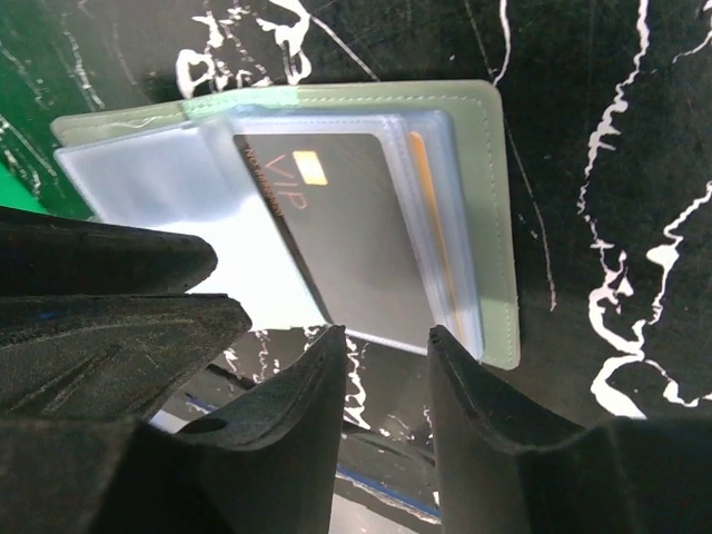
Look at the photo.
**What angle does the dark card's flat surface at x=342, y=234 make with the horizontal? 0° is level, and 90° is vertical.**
2°

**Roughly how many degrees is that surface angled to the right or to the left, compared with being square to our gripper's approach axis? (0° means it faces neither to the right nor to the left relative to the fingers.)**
24° left

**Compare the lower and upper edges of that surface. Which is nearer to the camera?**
upper

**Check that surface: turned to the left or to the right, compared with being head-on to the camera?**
left

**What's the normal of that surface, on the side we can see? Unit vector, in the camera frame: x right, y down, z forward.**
x=-0.44, y=0.68, z=-0.59

